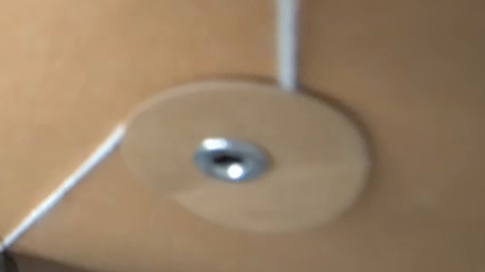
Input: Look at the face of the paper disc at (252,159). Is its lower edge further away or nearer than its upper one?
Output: further away
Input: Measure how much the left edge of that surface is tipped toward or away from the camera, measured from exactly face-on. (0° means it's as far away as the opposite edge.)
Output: toward by 5 degrees
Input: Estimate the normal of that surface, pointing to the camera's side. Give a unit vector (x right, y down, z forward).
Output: (0.06, 0.76, -0.64)
